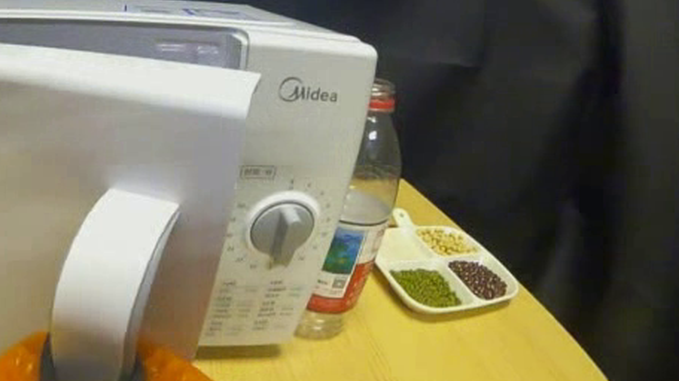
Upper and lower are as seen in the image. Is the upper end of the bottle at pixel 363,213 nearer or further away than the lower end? nearer
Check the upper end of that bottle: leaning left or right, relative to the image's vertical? right
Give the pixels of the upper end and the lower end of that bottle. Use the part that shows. 390,81 and 319,342
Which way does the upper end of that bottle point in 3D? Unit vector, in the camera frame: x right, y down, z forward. [0.19, -0.93, -0.33]
